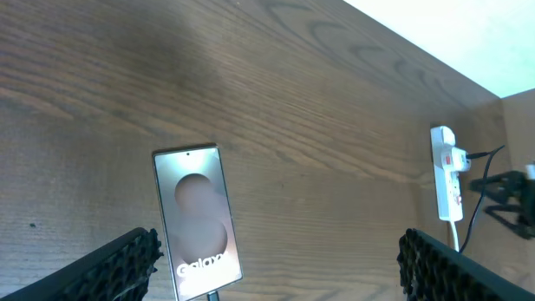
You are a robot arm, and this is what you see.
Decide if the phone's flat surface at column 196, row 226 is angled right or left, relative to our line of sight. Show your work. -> Normal (right, down, forward): [0.50, -0.18, -0.85]
Result: right
